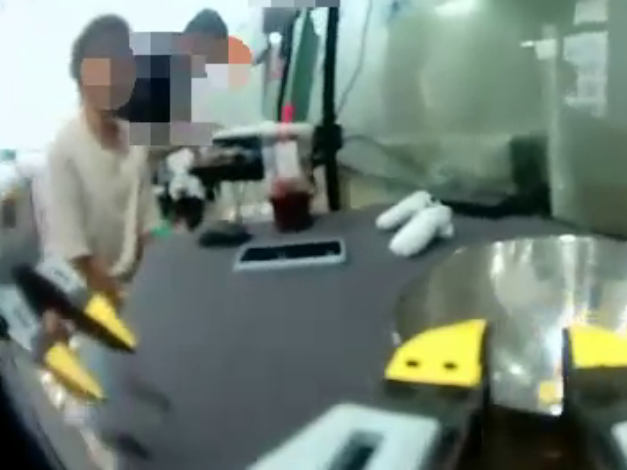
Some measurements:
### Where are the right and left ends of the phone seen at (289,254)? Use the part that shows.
(345,251) and (234,256)

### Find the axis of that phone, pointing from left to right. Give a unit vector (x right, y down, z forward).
x=0.98, y=-0.09, z=-0.17

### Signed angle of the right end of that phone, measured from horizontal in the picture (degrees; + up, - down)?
3

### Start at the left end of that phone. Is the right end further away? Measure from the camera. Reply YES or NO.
NO

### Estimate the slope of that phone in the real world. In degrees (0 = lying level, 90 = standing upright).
1 degree

